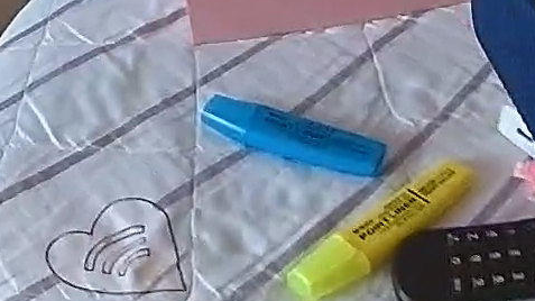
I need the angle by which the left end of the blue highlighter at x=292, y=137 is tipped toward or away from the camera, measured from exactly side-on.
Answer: 18° away from the camera
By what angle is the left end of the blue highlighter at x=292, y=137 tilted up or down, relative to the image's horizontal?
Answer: 17° up
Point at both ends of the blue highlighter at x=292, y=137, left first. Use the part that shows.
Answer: x=202, y=107 and x=383, y=163
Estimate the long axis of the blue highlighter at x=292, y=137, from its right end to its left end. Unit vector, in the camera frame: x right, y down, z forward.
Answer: x=-0.89, y=-0.32, z=0.33
